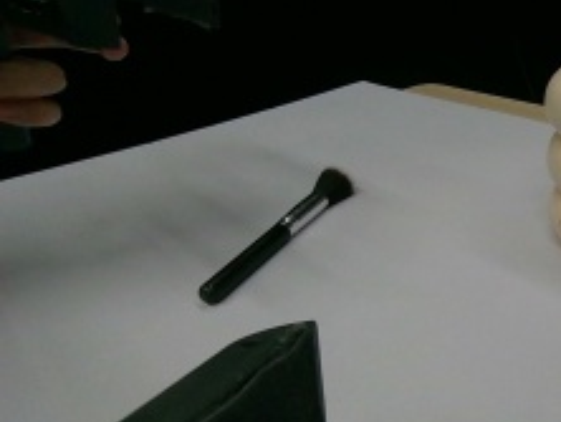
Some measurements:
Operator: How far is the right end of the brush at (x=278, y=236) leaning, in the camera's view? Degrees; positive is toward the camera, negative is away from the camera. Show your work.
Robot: Ends: right (x=346, y=177); left (x=204, y=300)
Axis, left to right (right, down, forward): (0.53, -0.47, 0.70)
Result: -44
